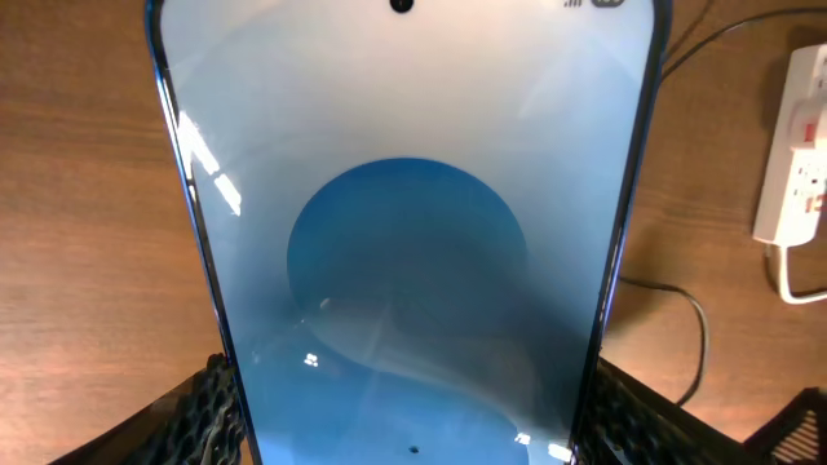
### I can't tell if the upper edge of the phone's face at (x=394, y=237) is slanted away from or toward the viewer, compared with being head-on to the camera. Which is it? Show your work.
Normal (right, down, forward): x=-0.02, y=0.38, z=-0.92
Result: toward

